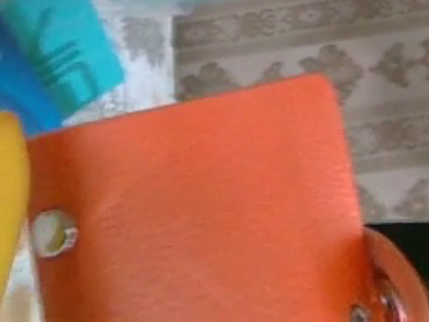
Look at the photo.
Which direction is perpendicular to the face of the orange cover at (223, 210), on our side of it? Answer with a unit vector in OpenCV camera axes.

[0.61, -0.07, -0.79]

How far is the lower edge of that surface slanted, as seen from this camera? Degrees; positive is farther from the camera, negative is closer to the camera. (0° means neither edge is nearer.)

-2

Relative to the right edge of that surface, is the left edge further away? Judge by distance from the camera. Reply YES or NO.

NO

